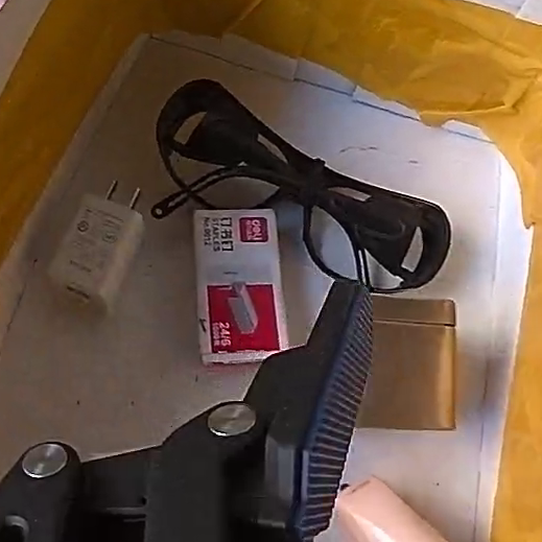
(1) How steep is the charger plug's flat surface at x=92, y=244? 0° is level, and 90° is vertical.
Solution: 1°
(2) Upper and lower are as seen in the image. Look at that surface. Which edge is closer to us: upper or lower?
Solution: Lower
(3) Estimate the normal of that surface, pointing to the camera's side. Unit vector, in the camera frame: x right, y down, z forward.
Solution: [0.11, -0.38, -0.92]
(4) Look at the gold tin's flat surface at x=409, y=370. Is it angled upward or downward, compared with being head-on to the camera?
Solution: Up
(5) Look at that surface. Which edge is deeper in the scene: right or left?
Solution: Right
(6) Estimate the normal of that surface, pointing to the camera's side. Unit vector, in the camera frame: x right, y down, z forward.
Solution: [0.09, -0.30, -0.95]
